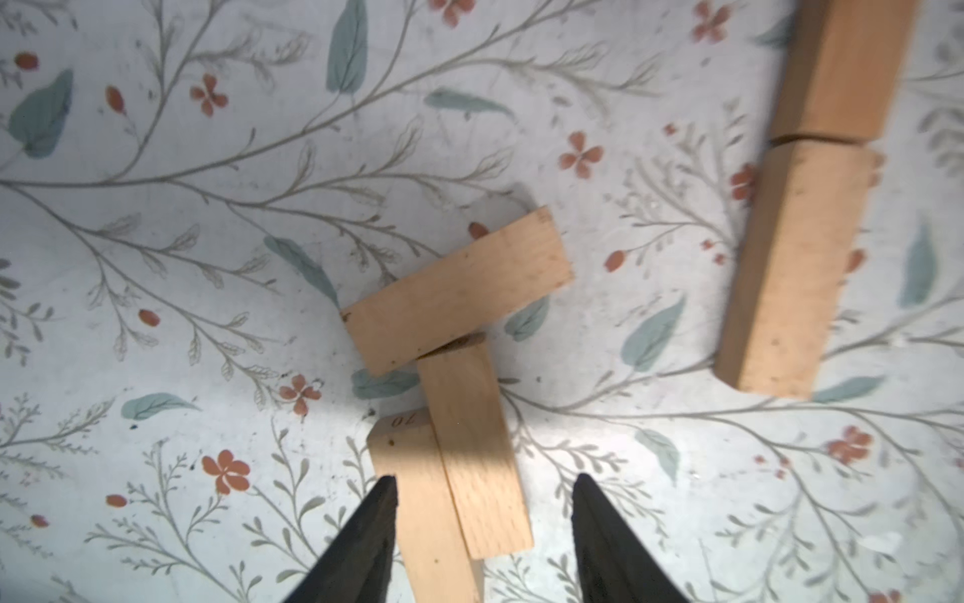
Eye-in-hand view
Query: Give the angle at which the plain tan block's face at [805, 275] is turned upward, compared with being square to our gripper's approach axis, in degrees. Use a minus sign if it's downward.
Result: 17
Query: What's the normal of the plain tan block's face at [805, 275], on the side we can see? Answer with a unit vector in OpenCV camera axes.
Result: (0.01, 0.18, -0.98)
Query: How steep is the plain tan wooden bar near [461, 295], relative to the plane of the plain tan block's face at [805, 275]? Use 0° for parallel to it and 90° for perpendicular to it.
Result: 2 degrees
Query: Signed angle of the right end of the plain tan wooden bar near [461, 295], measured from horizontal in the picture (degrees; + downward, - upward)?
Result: -28
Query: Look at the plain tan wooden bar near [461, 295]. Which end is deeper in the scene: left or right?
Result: the left end
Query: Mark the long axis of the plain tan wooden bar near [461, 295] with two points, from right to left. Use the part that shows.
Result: [562, 241] and [356, 350]
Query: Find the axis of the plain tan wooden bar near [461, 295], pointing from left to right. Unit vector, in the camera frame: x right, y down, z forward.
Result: (0.89, -0.44, -0.10)
